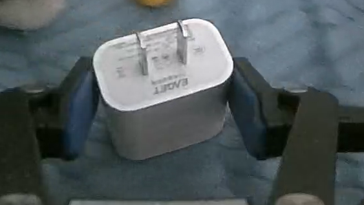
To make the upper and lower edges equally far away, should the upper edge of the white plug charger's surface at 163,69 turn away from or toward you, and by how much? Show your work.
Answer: Normal (right, down, forward): (0.00, -0.43, -0.90)
Result: turn it 30 deg toward me
